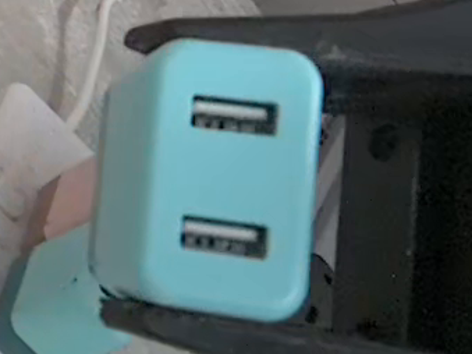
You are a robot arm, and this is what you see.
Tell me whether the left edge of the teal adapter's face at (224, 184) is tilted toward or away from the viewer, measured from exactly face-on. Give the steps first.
Normal (right, down, forward): x=0.27, y=-0.07, z=-0.96
Result: toward

